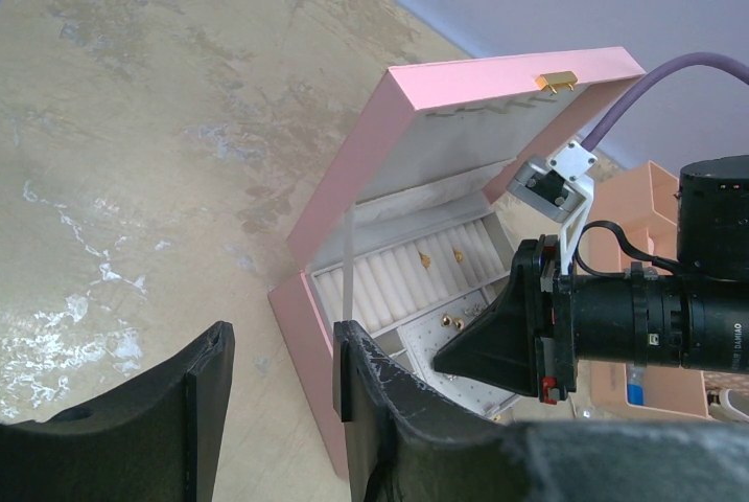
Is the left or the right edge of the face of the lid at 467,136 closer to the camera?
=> the left edge
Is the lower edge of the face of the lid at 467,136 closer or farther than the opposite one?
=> farther
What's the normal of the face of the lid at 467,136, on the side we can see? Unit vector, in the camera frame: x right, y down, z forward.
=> x=0.48, y=0.85, z=-0.23
